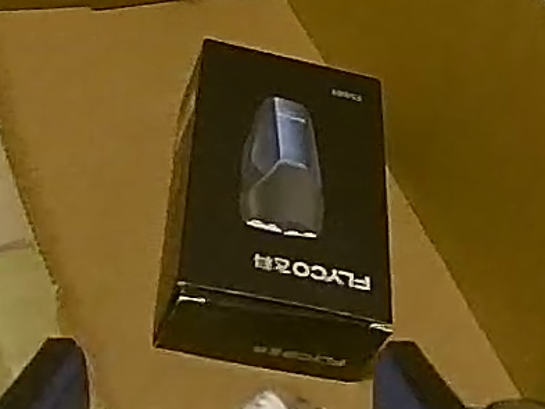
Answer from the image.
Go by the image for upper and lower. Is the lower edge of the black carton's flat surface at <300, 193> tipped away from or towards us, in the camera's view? Towards us
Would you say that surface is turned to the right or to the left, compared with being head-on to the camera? To the right
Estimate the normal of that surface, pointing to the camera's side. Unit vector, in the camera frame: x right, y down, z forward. x=0.30, y=-0.59, z=-0.75
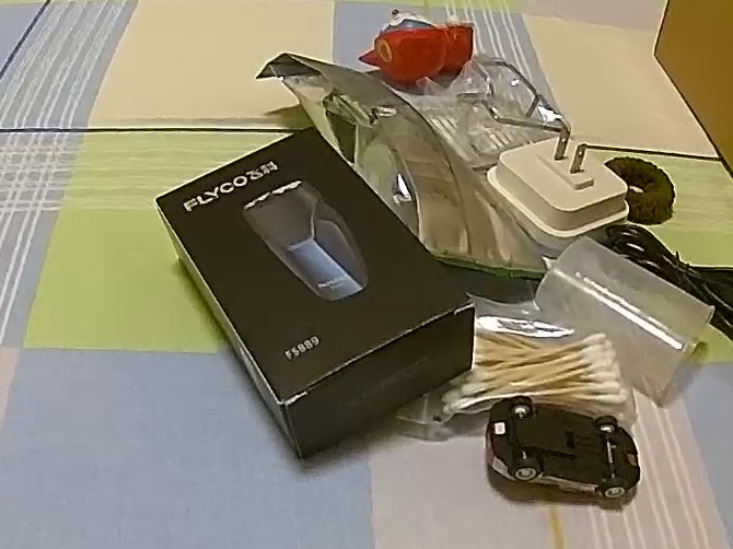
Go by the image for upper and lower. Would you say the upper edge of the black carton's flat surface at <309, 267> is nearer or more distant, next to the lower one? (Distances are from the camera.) More distant
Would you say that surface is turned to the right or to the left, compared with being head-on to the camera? To the left
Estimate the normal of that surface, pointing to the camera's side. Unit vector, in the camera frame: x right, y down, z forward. x=-0.09, y=-0.66, z=-0.75
